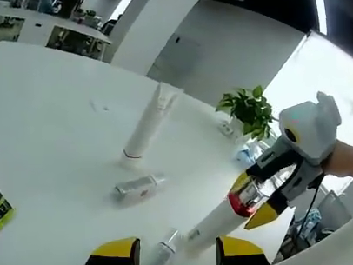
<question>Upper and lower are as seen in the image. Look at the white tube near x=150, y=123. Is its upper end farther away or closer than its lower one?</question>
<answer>Closer</answer>
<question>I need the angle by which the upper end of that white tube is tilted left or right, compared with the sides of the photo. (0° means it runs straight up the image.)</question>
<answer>29° right</answer>
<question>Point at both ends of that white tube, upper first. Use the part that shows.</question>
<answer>x=172, y=84 and x=129, y=161</answer>
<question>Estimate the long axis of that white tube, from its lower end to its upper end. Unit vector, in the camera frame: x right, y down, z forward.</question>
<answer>(0.51, -0.78, -0.35)</answer>
